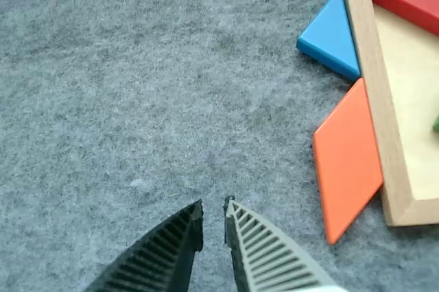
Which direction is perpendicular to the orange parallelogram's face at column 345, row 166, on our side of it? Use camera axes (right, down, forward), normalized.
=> [-0.17, -0.26, -0.95]
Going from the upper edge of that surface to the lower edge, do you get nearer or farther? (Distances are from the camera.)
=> Nearer
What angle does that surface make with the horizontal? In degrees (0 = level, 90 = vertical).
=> 1 degree
